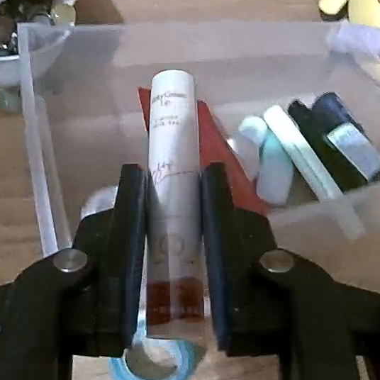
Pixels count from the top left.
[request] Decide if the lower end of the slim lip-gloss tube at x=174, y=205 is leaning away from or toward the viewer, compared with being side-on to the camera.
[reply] Toward the viewer.
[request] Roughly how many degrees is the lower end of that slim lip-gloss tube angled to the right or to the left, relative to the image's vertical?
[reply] 0 degrees.
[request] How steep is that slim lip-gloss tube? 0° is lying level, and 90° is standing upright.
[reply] 12 degrees.
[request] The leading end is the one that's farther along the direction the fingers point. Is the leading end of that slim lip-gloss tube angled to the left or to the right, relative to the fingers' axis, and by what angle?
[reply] 0 degrees.
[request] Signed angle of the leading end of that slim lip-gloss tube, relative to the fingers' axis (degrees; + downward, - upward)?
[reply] -33
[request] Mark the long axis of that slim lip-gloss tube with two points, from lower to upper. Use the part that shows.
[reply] x=175, y=340 and x=173, y=69
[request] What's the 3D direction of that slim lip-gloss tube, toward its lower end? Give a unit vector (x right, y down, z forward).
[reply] x=0.03, y=0.90, z=-0.43
